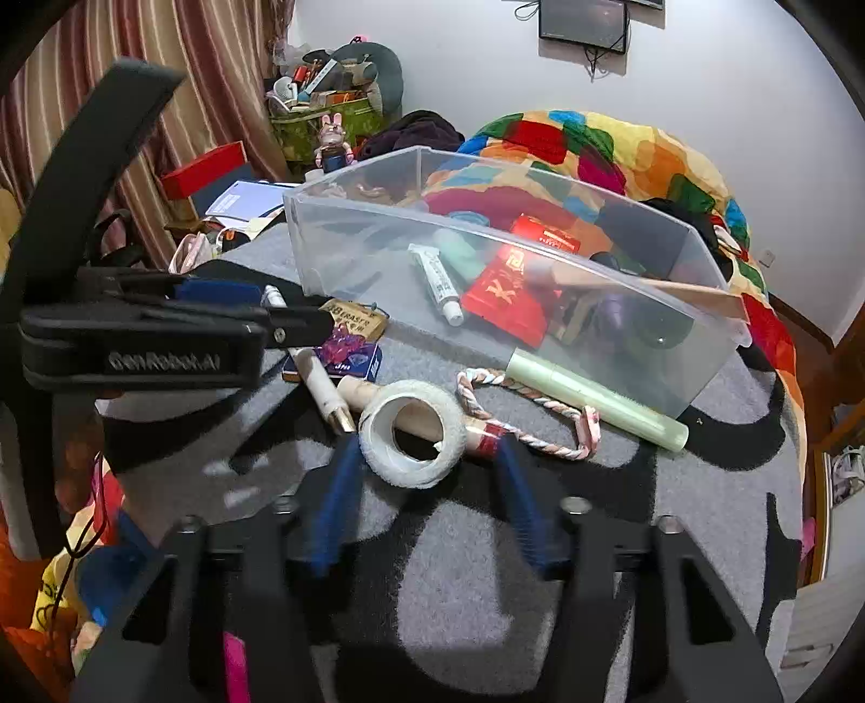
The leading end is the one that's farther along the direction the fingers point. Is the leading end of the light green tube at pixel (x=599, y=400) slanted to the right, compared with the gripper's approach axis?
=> no
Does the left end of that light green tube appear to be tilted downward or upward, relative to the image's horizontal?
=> up
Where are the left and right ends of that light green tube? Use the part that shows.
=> (x=510, y=359) and (x=685, y=443)
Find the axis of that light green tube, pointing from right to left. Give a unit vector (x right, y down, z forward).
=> [-0.88, -0.40, 0.27]
